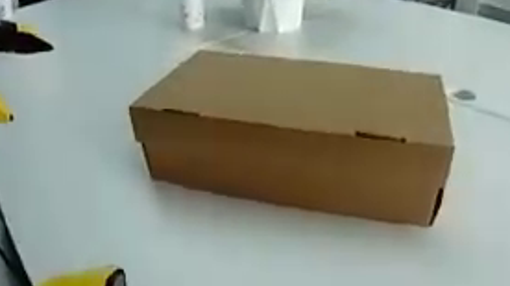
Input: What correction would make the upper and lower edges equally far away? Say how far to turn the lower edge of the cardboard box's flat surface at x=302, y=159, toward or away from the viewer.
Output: Turn it 37 degrees toward the viewer.
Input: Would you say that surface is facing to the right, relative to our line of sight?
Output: Nope.
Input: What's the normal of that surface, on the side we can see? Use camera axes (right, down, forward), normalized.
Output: x=-0.33, y=0.55, z=-0.77
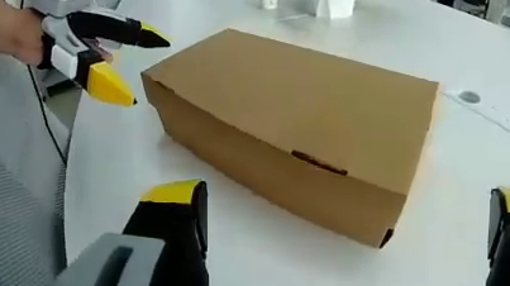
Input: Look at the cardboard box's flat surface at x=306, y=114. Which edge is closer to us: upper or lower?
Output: Lower.
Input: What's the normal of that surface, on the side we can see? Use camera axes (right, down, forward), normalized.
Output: x=-0.13, y=-0.71, z=-0.70
